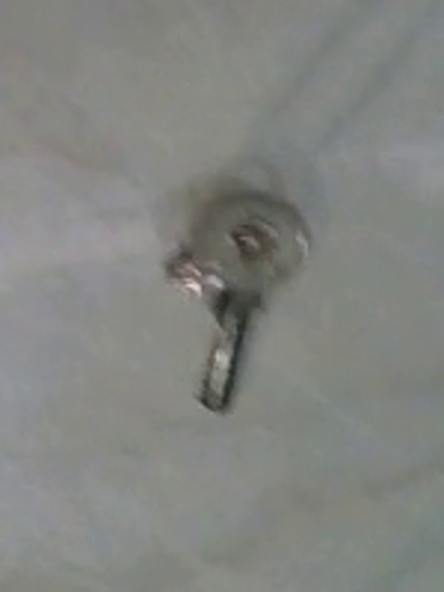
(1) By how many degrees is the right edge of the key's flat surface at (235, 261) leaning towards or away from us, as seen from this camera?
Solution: Away by 7 deg
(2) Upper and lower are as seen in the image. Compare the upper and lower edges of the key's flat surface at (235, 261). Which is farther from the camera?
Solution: Lower
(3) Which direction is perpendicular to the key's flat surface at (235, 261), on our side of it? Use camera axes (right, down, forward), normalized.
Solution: (0.11, 0.43, -0.90)
